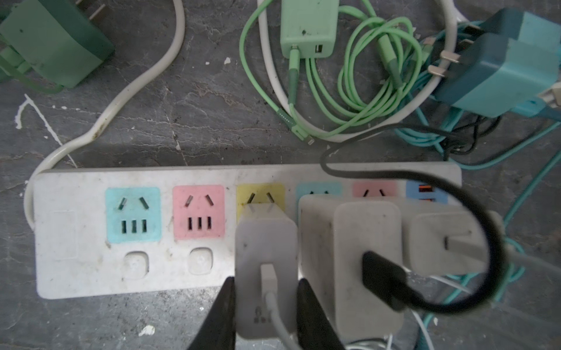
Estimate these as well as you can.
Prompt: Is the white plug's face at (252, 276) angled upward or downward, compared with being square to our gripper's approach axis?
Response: up

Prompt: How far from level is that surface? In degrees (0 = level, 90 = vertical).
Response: 4°

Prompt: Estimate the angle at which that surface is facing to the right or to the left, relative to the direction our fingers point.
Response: 5° right

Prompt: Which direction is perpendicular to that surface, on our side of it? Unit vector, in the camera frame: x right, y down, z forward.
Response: (0.14, -0.05, -0.99)

